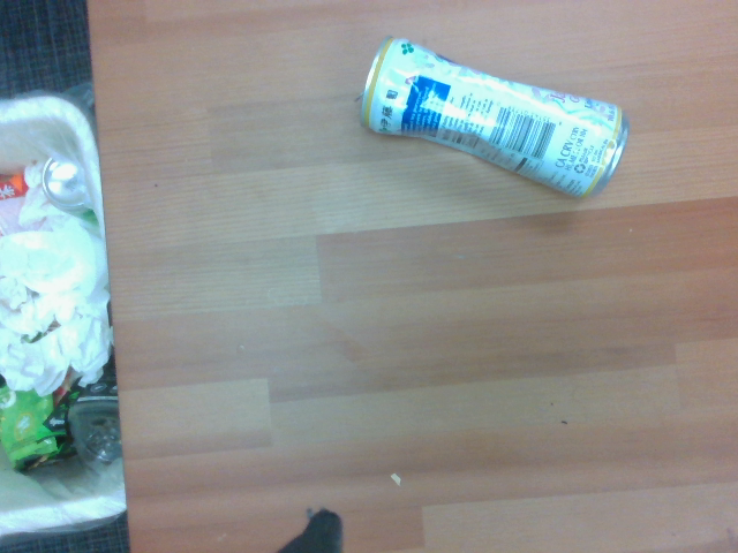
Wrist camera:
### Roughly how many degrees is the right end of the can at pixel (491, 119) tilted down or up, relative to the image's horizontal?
18 degrees down

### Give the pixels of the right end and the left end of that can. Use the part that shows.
(620, 161) and (366, 77)

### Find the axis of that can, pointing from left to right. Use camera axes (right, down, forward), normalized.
(0.94, 0.34, -0.07)

